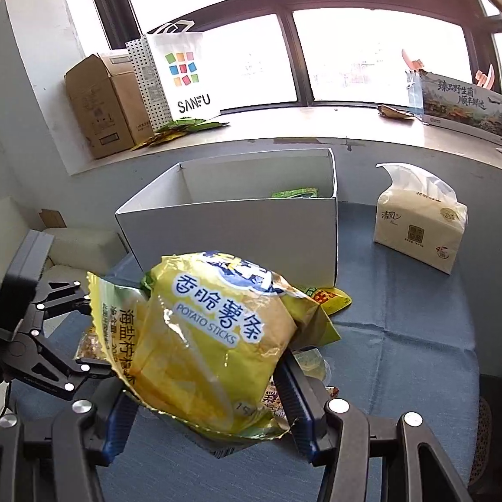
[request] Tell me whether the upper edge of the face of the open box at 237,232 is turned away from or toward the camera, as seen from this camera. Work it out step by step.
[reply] Normal (right, down, forward): [-0.25, 0.58, -0.78]
Result: Toward
